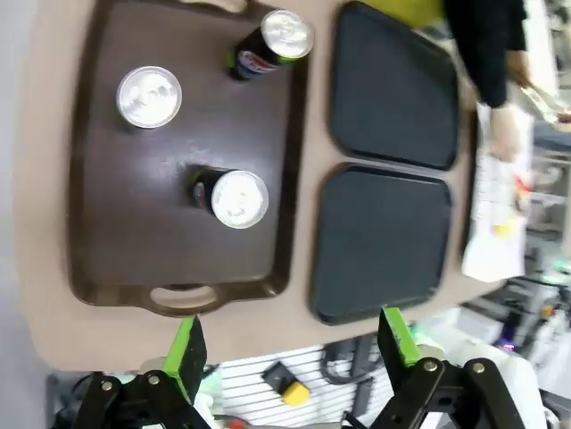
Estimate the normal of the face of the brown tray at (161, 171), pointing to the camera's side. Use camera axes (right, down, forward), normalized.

(0.46, 0.17, -0.87)

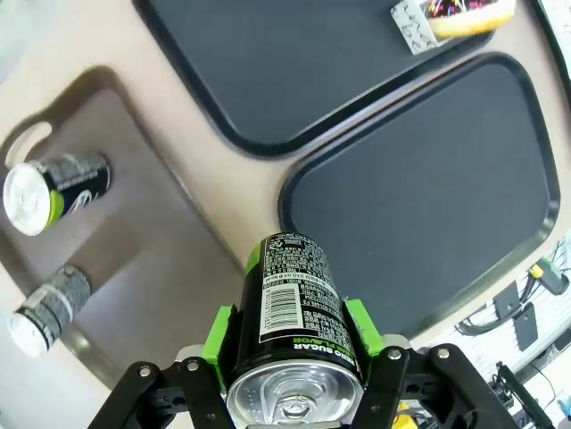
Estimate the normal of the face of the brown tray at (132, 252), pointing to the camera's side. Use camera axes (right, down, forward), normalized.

(0.06, 0.31, -0.95)

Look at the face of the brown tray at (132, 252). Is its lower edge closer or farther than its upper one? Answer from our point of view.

Farther.

